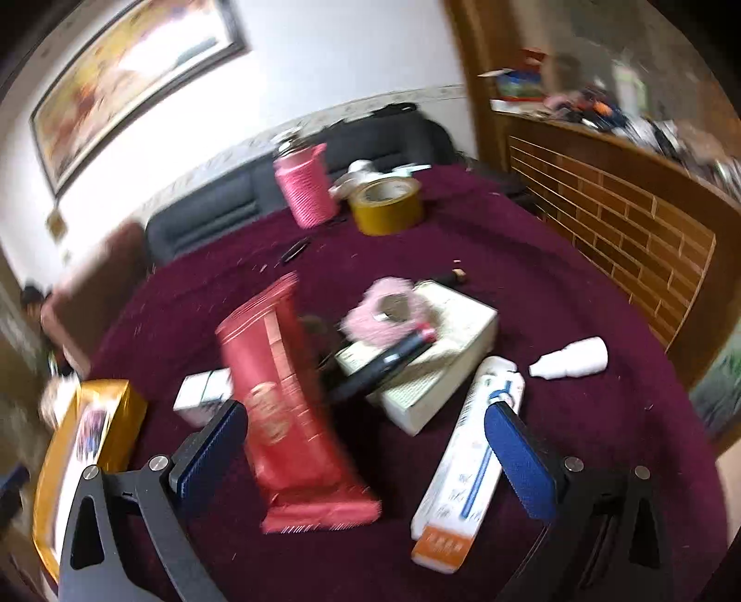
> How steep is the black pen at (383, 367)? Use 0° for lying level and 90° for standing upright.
23 deg
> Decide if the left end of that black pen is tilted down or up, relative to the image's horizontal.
down
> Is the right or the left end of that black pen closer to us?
right
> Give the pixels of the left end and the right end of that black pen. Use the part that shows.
(330, 404) and (435, 329)
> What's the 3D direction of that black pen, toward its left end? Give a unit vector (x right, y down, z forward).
[-0.76, 0.62, 0.21]
